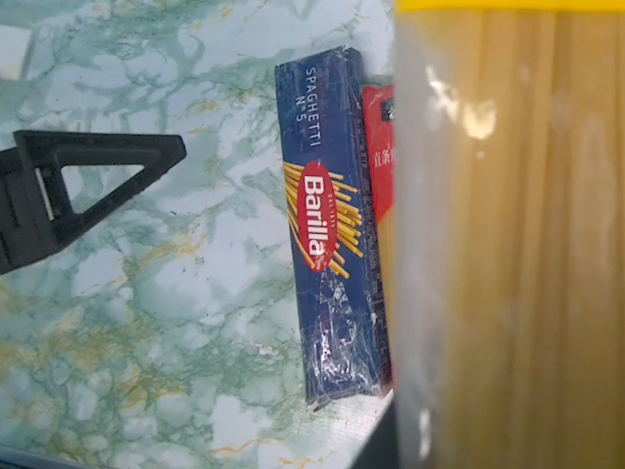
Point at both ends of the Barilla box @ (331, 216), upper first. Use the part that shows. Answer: (314, 50) and (350, 405)
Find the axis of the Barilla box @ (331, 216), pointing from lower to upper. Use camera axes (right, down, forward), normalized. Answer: [-0.16, -0.98, 0.12]
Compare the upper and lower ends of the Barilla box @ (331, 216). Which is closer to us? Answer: the lower end
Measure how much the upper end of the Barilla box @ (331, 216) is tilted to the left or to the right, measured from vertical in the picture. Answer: to the left by 6 deg
